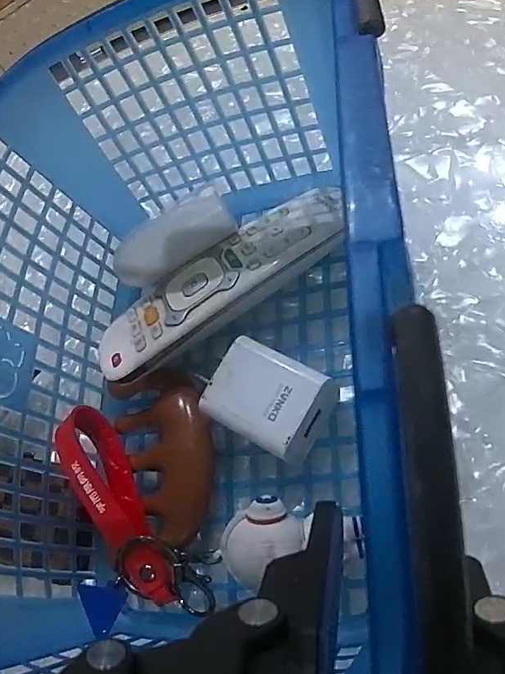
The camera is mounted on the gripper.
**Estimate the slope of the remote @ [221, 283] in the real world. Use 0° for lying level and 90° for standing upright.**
5 degrees.

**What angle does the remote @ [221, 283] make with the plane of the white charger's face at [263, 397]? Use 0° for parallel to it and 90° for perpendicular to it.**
6 degrees.

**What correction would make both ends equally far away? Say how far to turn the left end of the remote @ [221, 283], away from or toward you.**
Turn it 1 degree away from me.

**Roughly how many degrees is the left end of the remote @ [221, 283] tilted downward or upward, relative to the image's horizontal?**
35 degrees downward.

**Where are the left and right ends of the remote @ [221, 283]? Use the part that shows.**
[101, 371] and [346, 203]

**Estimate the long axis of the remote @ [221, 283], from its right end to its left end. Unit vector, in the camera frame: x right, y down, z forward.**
(-0.82, 0.57, -0.01)

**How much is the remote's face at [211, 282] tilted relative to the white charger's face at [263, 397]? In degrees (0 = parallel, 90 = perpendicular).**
7 degrees.

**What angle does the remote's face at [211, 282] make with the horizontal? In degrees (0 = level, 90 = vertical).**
5 degrees.

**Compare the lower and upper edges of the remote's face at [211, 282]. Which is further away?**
The upper edge.

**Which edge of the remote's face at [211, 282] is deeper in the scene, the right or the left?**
The left edge.

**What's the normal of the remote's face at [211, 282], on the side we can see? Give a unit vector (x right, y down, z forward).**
(-0.32, -0.46, -0.83)

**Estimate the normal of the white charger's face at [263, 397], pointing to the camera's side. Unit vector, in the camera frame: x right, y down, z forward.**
(-0.36, -0.35, -0.87)

